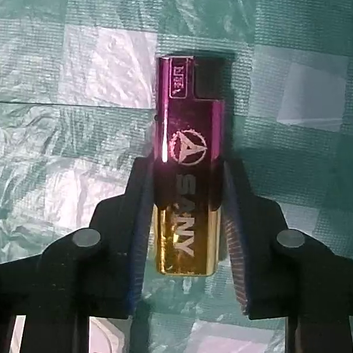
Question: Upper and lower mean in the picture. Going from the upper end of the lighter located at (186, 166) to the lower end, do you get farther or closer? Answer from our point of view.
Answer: farther

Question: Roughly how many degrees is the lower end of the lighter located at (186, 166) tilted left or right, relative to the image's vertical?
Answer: right by 1 deg

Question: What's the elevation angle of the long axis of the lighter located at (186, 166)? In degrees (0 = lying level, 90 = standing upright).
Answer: 1 deg

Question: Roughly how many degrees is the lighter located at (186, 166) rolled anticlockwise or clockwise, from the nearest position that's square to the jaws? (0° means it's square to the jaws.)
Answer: anticlockwise by 1 deg

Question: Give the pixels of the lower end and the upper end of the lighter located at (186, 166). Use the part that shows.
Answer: (187, 275) and (185, 56)

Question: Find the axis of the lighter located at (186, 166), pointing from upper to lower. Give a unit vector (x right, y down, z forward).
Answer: x=0.01, y=0.95, z=0.30

